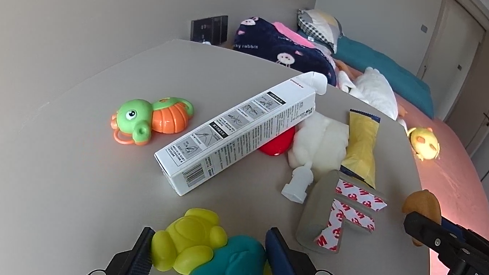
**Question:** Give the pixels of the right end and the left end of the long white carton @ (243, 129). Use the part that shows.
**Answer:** (322, 84) and (165, 178)

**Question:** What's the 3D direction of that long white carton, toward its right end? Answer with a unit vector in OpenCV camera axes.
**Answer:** x=0.78, y=-0.49, z=0.39

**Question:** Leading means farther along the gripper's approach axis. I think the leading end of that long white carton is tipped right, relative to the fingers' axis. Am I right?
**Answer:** yes

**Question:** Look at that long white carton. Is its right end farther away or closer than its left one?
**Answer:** farther away

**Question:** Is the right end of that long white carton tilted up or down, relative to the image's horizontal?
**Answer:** up

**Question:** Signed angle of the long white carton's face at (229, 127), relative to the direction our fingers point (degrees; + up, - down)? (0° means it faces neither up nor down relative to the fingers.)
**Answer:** 43

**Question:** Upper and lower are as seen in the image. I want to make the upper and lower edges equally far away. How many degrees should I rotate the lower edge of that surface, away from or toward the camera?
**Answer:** turn it 42 degrees away from the camera

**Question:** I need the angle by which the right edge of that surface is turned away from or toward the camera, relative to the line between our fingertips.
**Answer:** 7 degrees toward

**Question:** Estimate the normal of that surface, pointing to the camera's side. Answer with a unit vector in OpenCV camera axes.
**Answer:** x=0.00, y=-0.64, z=-0.77

